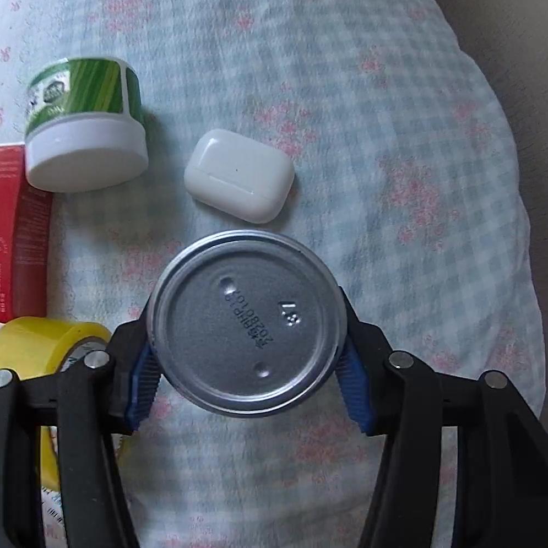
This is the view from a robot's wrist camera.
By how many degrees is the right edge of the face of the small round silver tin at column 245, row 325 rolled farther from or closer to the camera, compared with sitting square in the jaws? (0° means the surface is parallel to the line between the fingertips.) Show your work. Normal (right, down, forward): [0.07, 0.09, -0.99]
Line between the fingertips: [1.00, -0.01, 0.08]
Result: closer to the camera by 1°
